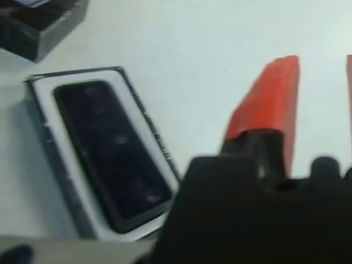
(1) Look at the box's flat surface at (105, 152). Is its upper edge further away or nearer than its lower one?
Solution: Further away.
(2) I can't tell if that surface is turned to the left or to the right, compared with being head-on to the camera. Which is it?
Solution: Right.
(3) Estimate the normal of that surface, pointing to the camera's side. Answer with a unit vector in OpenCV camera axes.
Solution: (0.28, -0.50, -0.82)
